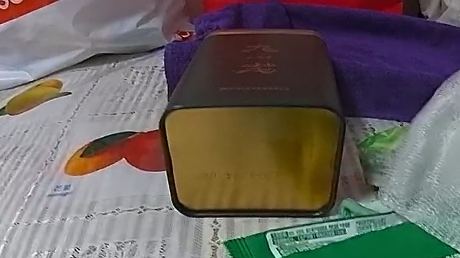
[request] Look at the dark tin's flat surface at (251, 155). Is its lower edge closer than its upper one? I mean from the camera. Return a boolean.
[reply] false
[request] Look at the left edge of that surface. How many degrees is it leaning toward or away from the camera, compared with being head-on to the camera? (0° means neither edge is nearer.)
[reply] away by 4°
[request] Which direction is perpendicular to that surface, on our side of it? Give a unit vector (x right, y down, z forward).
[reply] x=-0.10, y=0.50, z=-0.86
